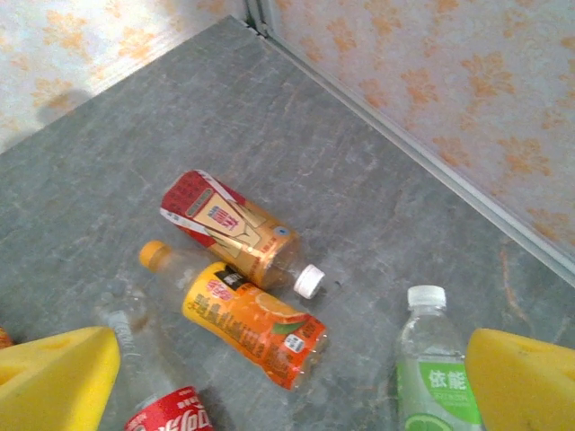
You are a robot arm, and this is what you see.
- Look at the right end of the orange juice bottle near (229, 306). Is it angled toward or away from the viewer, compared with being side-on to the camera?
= Toward
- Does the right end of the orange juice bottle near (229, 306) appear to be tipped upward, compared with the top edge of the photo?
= No
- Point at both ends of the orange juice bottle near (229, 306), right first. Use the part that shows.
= (314, 367) and (145, 245)
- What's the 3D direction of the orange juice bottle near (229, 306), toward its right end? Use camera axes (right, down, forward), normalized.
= x=0.81, y=0.43, z=-0.40
